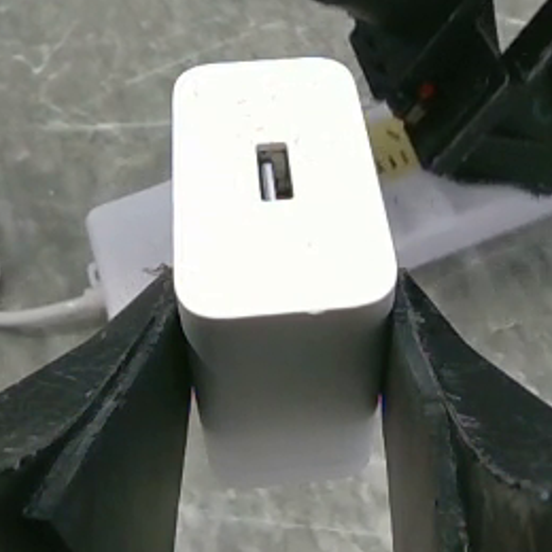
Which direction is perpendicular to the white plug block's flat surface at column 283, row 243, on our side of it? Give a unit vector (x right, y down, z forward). [-0.03, -0.59, -0.81]
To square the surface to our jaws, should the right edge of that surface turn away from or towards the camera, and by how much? turn it 1° towards the camera
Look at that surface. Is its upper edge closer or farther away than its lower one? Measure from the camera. farther away
